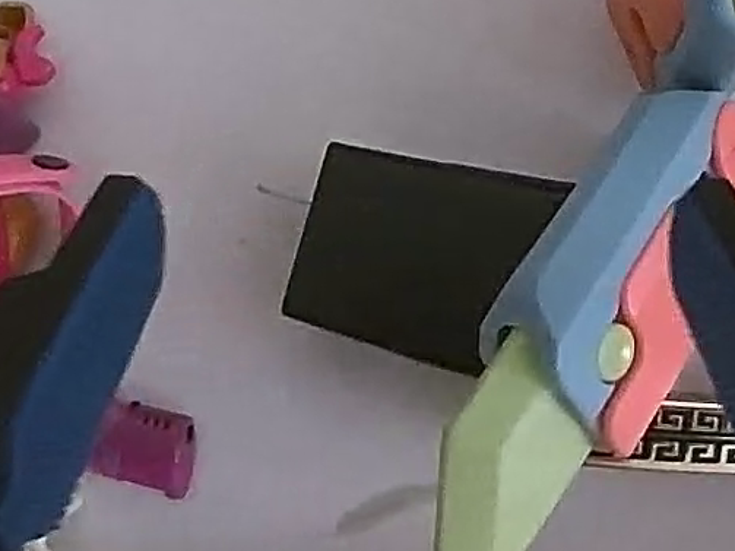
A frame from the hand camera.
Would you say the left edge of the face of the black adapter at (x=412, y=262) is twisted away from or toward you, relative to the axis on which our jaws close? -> Away from me.
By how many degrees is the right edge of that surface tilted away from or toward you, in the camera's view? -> Toward me by 12 degrees.
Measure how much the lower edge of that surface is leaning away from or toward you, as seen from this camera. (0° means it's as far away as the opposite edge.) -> Toward me by 4 degrees.
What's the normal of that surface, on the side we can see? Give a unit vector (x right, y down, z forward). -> (-0.25, -0.06, -0.97)
